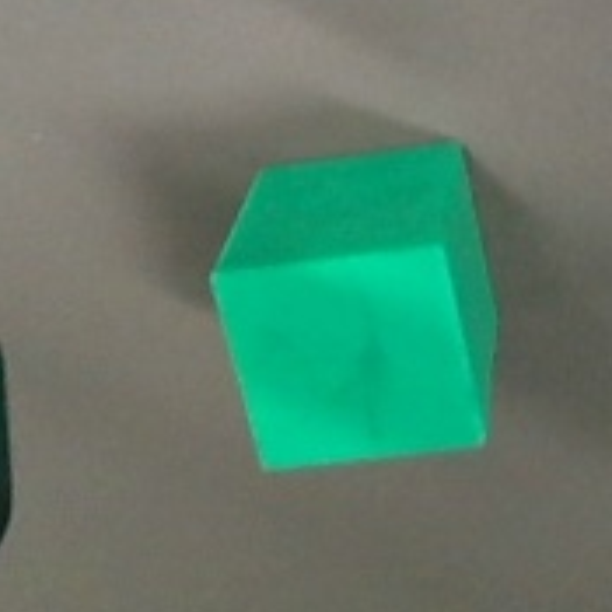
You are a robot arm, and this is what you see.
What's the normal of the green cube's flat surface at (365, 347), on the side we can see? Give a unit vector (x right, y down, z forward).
[-0.18, 0.47, -0.86]
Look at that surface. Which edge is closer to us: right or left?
Right.
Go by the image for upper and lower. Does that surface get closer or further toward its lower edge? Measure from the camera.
Further.
